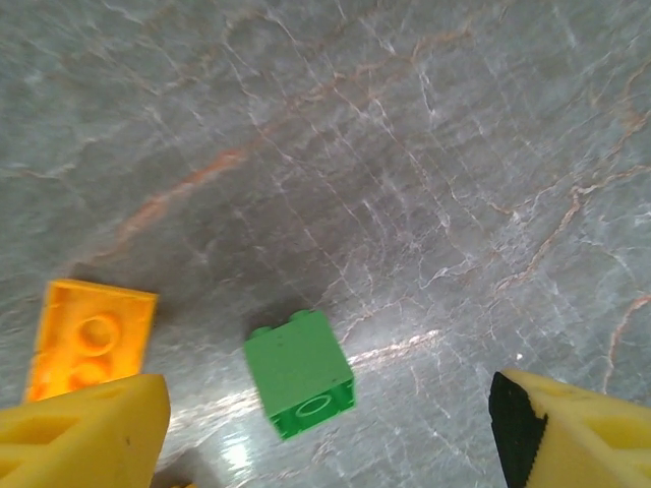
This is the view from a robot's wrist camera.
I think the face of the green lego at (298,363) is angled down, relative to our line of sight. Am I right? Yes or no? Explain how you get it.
Normal (right, down, forward): (-0.08, -0.61, -0.79)
Result: No
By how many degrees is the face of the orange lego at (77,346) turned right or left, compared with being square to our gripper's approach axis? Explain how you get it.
Normal (right, down, forward): (0.22, 0.04, -0.98)
Fingers: (0.00, -0.43, 0.90)
Result: Right by 14 degrees
